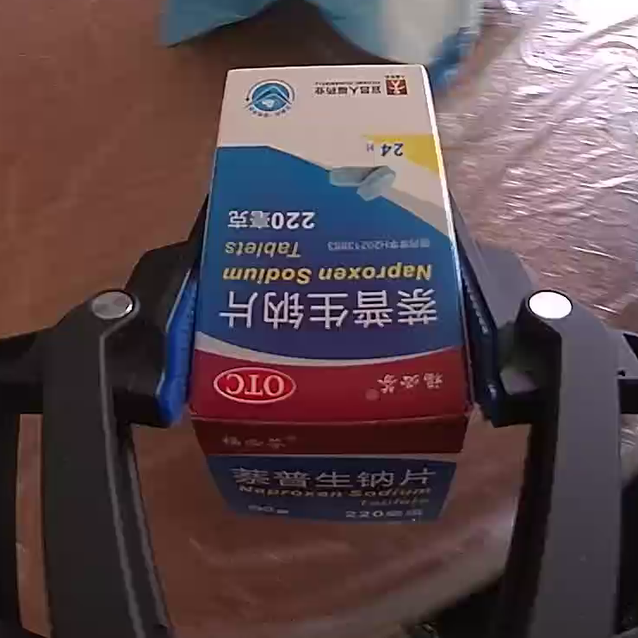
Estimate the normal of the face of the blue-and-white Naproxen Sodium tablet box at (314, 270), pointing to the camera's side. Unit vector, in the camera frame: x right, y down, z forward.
[-0.04, -0.28, -0.96]

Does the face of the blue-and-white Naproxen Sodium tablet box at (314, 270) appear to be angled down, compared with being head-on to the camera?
No

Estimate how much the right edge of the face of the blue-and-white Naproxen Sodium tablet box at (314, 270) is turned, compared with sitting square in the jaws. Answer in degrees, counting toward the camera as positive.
2

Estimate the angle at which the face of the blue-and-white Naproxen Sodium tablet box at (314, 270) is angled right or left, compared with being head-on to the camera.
3 degrees left

